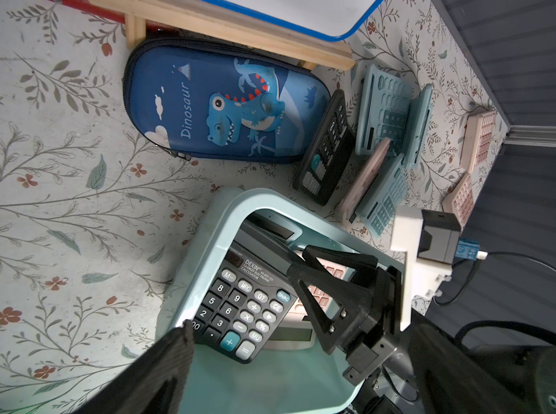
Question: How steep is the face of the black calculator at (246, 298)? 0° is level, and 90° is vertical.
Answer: 24 degrees.

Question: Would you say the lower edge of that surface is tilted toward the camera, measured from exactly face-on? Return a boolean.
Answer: False

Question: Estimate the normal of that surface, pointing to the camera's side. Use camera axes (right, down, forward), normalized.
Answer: (0.02, 0.36, -0.93)

